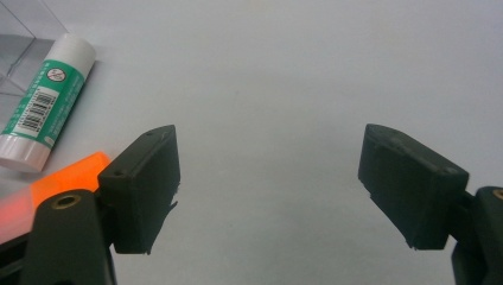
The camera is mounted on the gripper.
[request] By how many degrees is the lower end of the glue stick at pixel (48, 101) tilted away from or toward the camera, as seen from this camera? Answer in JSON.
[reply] {"direction": "toward", "degrees": 25}
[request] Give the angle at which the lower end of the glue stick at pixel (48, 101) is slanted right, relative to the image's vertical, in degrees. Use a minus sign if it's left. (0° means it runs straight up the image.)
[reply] -26
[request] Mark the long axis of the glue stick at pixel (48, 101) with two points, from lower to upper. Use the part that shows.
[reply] (16, 169) and (79, 37)
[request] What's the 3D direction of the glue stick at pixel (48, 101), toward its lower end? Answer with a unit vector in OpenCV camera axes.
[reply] x=-0.06, y=0.90, z=-0.43
